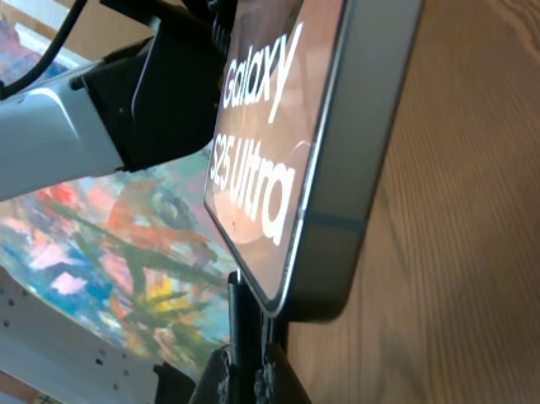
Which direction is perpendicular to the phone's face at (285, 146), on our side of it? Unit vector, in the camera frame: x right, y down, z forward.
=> x=-0.94, y=-0.15, z=-0.31
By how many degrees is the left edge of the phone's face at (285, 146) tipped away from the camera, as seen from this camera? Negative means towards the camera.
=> 71
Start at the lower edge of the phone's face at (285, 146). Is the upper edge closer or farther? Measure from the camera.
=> farther
